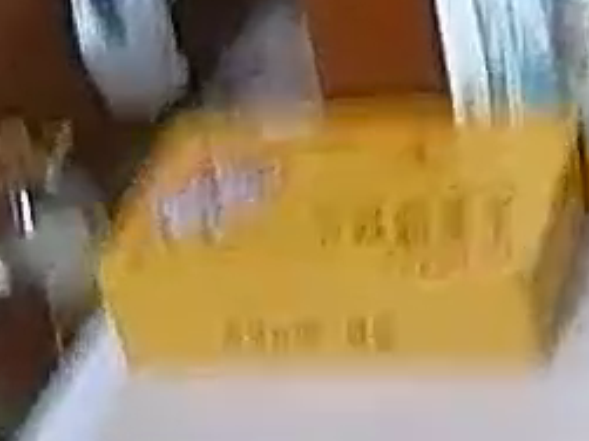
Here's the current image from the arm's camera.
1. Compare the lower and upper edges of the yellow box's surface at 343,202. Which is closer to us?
The lower edge
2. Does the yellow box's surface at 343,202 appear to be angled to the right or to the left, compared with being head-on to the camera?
To the left
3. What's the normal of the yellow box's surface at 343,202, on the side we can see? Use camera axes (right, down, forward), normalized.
(-0.23, -0.78, -0.58)
